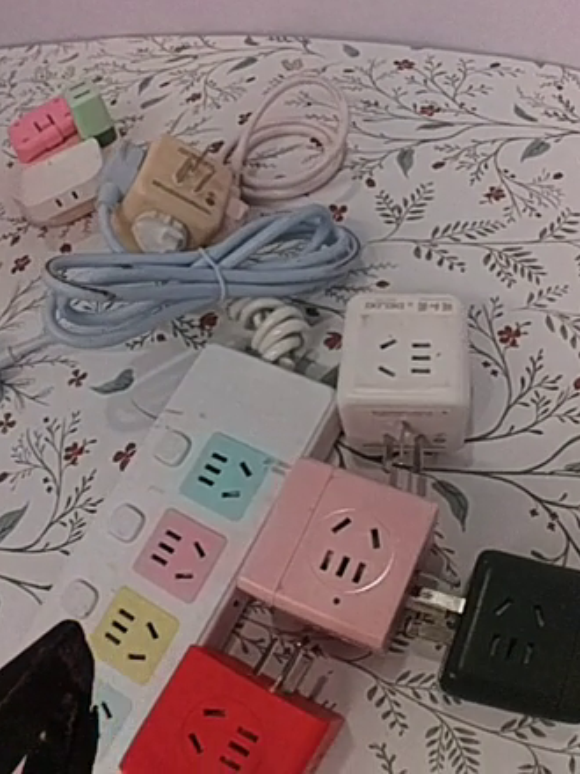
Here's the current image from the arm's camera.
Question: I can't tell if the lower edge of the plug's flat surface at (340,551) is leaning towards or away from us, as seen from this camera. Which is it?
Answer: Towards

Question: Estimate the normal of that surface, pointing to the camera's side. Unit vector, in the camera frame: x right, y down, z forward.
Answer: (-0.19, -0.49, -0.85)

